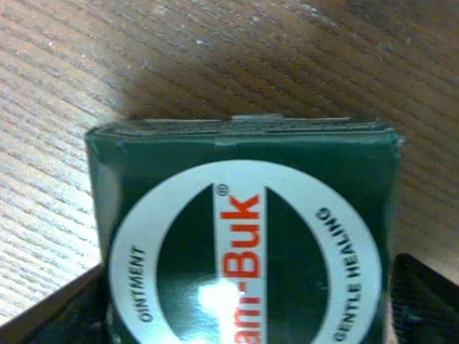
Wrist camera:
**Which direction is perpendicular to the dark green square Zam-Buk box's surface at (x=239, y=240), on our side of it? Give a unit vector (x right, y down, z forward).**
(-0.09, 0.26, -0.96)

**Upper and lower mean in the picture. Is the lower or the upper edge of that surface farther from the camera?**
the lower edge

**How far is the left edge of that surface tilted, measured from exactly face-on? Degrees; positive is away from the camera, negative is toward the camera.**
4

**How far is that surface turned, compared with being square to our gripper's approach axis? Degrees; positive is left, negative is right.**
2

